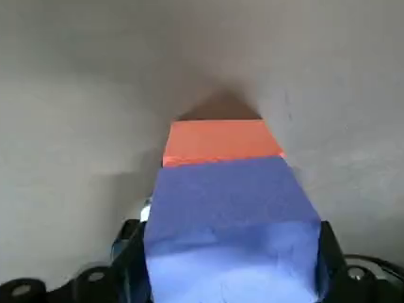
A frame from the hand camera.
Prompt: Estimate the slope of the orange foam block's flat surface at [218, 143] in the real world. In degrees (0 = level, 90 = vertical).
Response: 89°.

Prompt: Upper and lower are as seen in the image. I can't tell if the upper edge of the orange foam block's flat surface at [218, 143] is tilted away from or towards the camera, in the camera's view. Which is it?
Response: Away from the camera.

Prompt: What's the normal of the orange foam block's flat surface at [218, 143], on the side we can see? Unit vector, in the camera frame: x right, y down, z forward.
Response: (-0.02, -0.94, -0.33)

